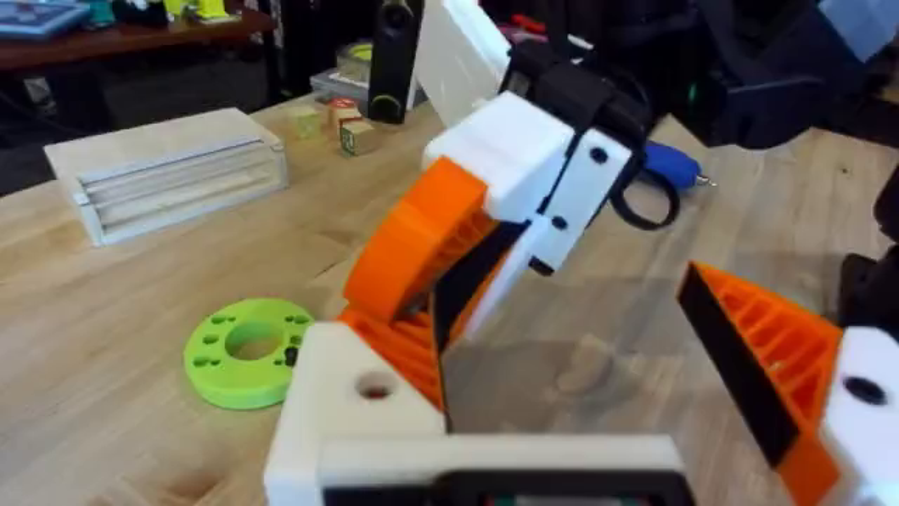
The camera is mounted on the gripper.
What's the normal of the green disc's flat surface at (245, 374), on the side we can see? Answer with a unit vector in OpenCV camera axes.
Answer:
(0.07, -0.79, -0.60)
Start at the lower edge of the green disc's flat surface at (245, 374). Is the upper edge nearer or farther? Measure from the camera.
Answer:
farther
